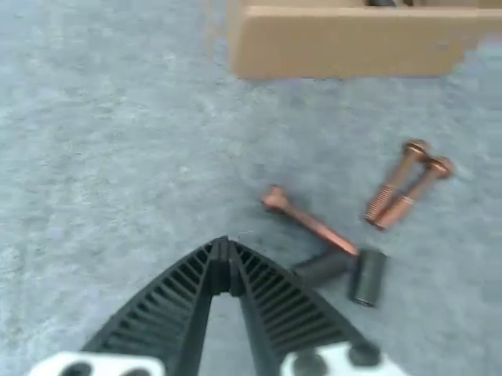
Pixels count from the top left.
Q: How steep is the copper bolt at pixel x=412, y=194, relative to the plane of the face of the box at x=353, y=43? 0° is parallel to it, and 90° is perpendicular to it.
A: 38°
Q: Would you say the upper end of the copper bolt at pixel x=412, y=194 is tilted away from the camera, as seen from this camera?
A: yep
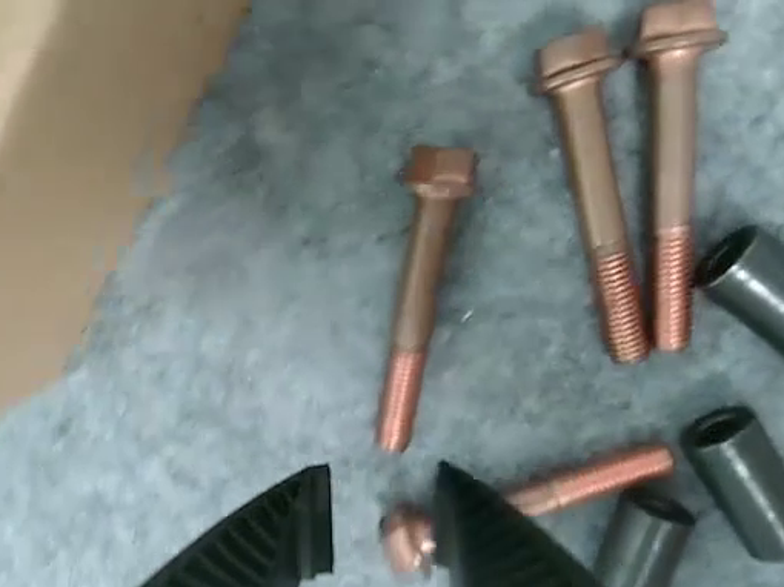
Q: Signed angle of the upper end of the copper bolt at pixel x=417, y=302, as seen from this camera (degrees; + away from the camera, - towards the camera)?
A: -13
